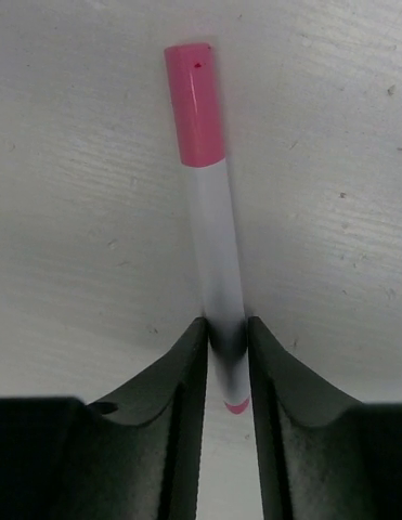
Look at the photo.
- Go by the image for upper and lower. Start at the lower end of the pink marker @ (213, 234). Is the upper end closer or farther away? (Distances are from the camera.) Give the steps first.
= Ends: upper (188, 44); lower (238, 413)
Axis, lower to upper (right, down, forward): x=-0.14, y=-0.89, z=-0.44
Result: Closer
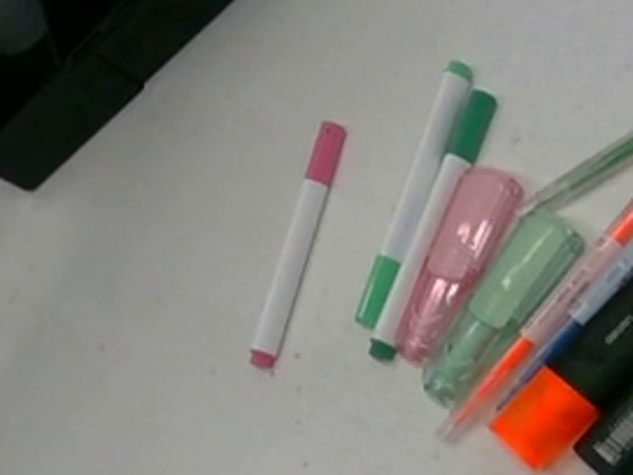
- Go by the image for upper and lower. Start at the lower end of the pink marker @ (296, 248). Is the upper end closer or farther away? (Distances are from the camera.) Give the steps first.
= Ends: upper (335, 123); lower (259, 368)
Axis, lower to upper (right, down, forward): x=0.28, y=-0.92, z=0.25
Result: Farther away
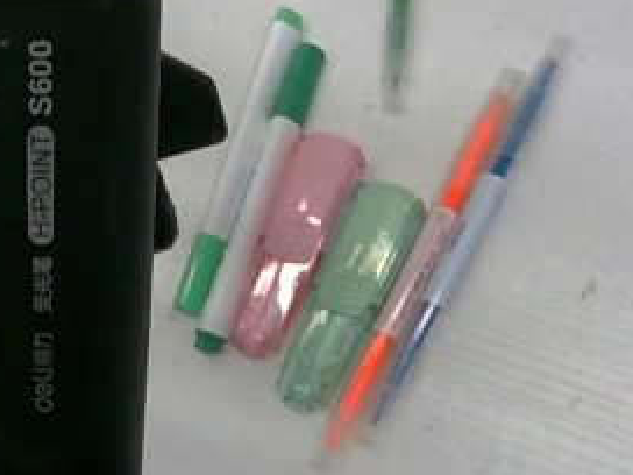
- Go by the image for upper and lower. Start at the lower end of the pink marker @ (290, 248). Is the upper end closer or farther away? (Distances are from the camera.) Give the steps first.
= Ends: upper (333, 135); lower (248, 355)
Axis, lower to upper (right, down, forward): x=0.34, y=-0.93, z=0.17
Result: Farther away
